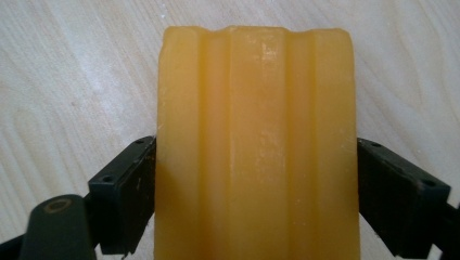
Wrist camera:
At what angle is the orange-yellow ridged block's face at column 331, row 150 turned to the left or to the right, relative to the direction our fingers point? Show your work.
Normal (right, down, forward): (-0.01, -0.05, -1.00)
Fingers: (-0.01, -0.31, 0.95)
Result: 1° to the left
